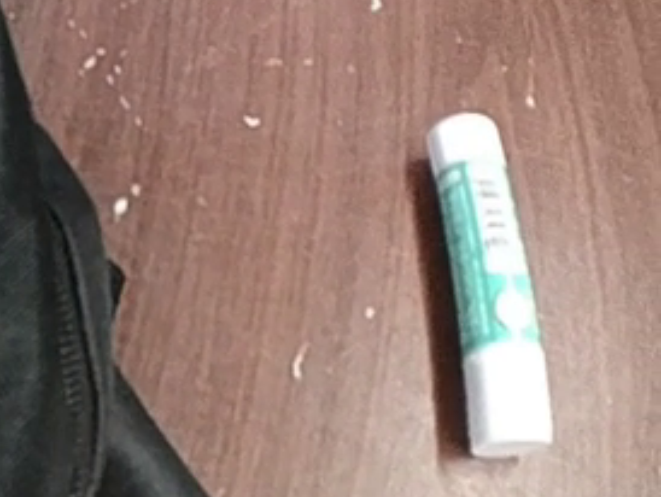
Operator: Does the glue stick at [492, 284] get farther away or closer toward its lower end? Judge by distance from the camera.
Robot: Closer.
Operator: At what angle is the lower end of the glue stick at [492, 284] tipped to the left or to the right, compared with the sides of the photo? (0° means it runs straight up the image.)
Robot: Right by 10 degrees.
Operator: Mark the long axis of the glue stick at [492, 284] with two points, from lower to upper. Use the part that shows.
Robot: [513, 456] and [455, 114]
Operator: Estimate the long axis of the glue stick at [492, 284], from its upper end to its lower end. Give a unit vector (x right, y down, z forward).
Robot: (0.11, 0.91, -0.41)
